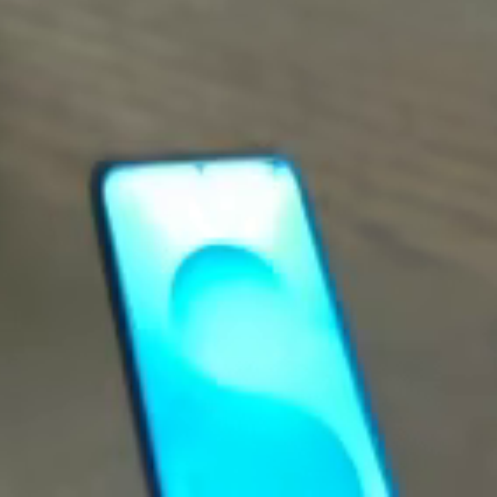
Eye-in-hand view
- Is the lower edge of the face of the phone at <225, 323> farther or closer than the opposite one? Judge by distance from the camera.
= Closer
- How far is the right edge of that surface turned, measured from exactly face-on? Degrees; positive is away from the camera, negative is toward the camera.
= 25
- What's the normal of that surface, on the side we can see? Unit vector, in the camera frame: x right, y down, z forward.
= [0.42, -0.34, -0.84]
